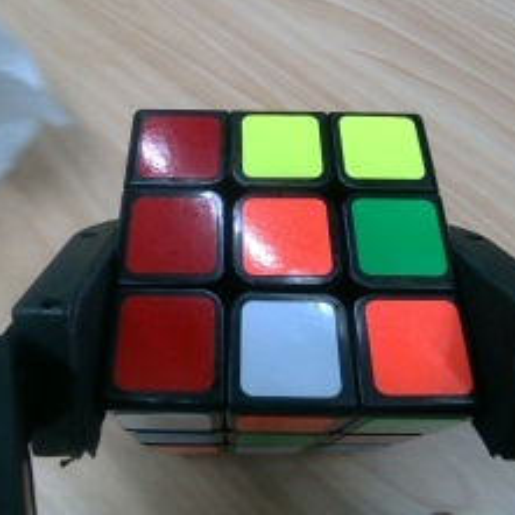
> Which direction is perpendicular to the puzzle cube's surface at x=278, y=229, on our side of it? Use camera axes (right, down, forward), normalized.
x=0.06, y=-0.48, z=-0.88
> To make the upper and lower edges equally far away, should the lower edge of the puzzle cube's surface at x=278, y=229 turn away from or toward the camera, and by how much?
turn it away from the camera by 32°
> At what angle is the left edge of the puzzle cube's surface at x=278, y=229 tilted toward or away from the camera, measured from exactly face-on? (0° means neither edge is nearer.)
toward by 6°
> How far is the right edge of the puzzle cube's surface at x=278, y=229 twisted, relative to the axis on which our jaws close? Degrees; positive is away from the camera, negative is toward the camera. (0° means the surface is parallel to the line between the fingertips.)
-1
